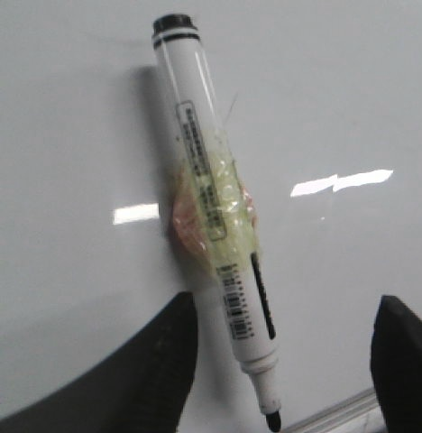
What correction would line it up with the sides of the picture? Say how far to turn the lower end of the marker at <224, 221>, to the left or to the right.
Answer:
Turn it 14 degrees left
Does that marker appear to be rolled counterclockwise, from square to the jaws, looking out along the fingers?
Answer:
Yes
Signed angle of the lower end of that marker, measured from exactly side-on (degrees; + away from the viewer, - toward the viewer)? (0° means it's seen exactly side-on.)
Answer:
4
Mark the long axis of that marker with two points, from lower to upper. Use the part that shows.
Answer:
<277, 431> and <170, 14>
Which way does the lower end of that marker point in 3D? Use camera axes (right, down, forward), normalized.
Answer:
[0.25, 0.97, 0.04]
